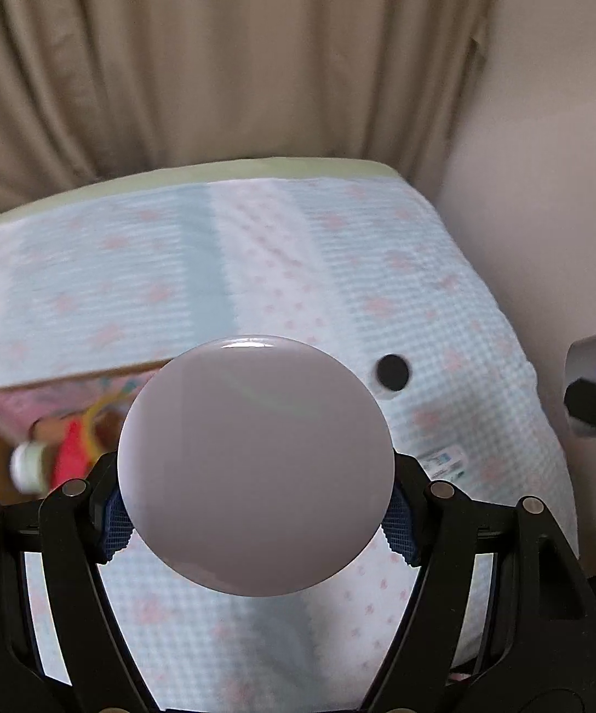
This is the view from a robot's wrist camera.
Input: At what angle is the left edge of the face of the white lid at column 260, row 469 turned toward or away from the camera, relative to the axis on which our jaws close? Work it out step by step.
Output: Normal (right, down, forward): (0.09, -0.19, -0.98)
Line between the fingertips: (0.99, 0.00, 0.13)
Result: 2° away from the camera
